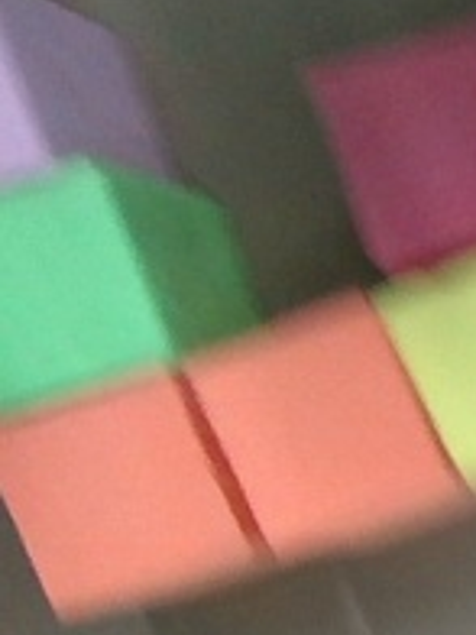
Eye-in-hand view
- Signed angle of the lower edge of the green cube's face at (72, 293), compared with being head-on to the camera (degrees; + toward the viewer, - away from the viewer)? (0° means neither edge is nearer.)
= 4
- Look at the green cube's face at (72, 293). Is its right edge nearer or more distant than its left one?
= Nearer
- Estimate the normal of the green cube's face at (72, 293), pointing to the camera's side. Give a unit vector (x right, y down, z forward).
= [-0.41, -0.05, -0.91]
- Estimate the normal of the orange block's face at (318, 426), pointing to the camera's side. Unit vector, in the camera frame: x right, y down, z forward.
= [-0.49, -0.08, -0.87]
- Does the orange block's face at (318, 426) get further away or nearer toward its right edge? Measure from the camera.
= Nearer
